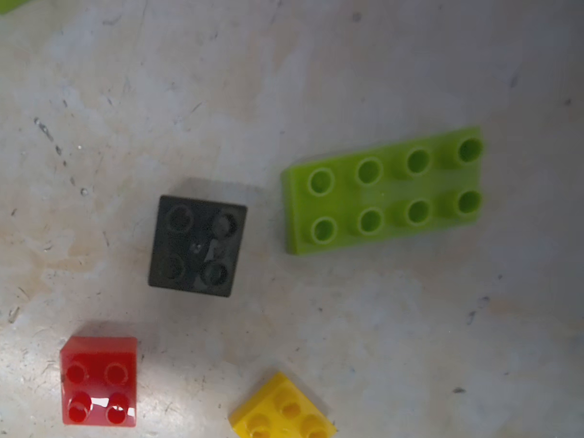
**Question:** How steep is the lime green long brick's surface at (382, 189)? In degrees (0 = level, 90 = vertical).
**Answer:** 2 deg

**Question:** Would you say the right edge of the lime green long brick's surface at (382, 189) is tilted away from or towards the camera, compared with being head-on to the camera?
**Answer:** Away from the camera

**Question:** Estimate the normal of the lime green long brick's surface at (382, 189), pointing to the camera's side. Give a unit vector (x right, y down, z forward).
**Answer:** (0.37, -0.04, -0.93)

